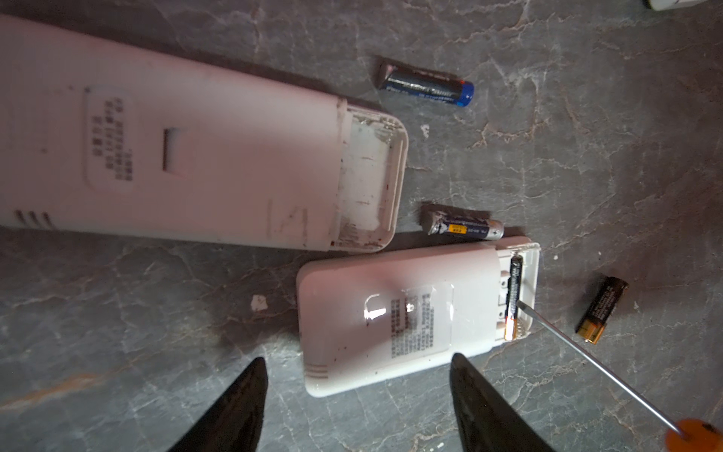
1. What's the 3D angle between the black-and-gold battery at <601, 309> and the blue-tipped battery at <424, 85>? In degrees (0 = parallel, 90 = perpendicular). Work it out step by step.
Ends: upper <618, 278>; lower <584, 339>
Axis, lower to upper (right, down, forward): [0.51, -0.86, 0.00]
Other ends: right <472, 97>; left <379, 73>
Other axis, left to right: [0.95, 0.05, 0.30]
Result: 64 degrees
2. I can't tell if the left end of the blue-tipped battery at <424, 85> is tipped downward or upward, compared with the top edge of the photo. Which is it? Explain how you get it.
Ends: left <379, 73>; right <472, 97>
Result: Upward
